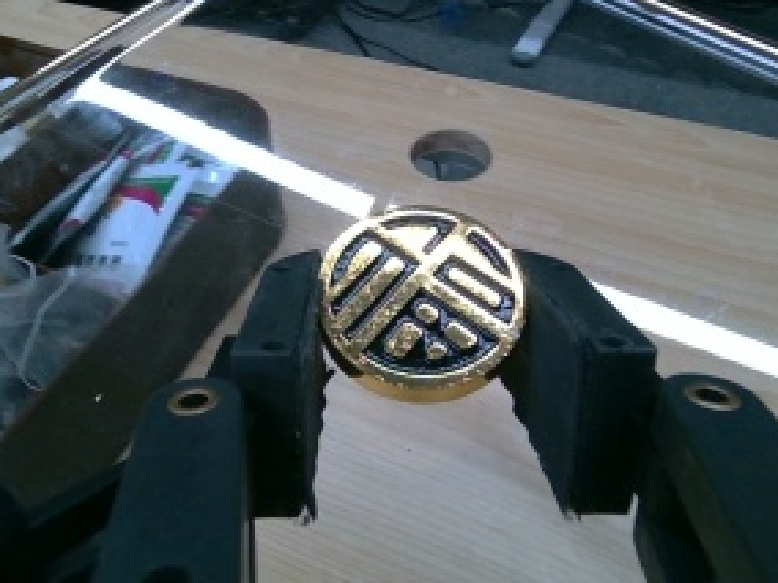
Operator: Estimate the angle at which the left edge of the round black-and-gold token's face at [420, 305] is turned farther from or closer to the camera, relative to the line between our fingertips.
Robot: Farther from the camera by 6°
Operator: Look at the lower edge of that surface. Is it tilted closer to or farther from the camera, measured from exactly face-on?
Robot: Closer to the camera
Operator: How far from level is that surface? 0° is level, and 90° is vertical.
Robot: 17°
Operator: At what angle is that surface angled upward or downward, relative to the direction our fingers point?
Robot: Upward by 43°
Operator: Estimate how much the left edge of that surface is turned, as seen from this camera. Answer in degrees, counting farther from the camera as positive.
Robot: 1
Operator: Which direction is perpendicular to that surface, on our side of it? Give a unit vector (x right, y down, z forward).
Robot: [-0.06, -0.36, -0.93]
